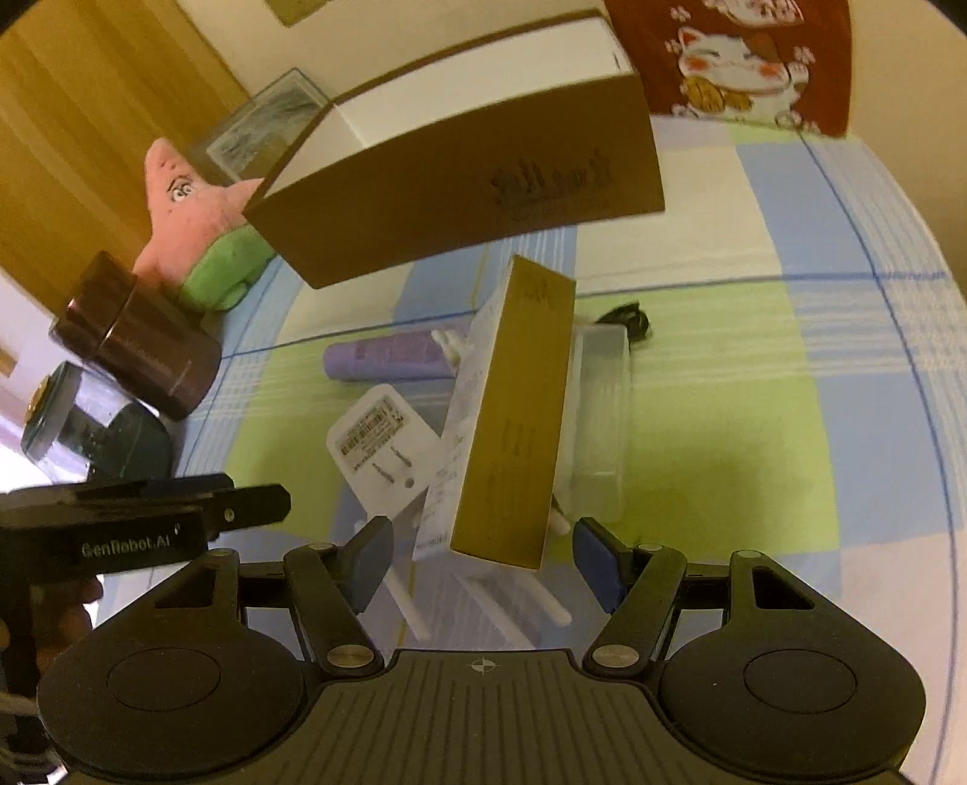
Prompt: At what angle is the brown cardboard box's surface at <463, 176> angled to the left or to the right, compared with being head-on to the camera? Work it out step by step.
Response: Normal (right, down, forward): x=-0.10, y=0.88, z=-0.47
Result: 9 degrees to the left

